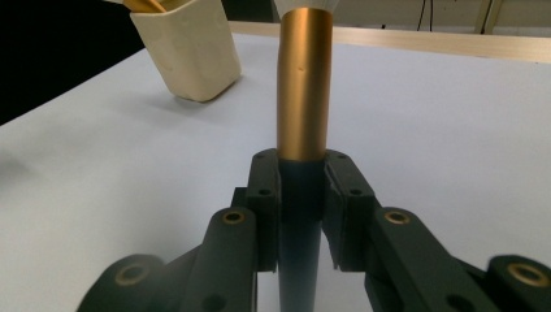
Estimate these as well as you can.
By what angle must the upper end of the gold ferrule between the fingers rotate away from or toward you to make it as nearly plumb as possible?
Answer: turn it 32° toward me
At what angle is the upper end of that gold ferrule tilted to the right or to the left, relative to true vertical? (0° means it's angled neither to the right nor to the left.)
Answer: 14° to the right
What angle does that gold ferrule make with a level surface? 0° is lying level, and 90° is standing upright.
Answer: 56°
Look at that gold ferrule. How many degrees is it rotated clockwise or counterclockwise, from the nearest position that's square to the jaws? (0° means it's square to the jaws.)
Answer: 1° clockwise
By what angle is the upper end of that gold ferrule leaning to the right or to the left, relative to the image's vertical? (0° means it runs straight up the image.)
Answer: 2° to the right
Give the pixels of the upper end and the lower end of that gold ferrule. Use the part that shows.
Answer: (306, 8) and (300, 160)
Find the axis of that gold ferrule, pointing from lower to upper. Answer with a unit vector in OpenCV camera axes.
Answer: (0.02, -0.98, -0.21)
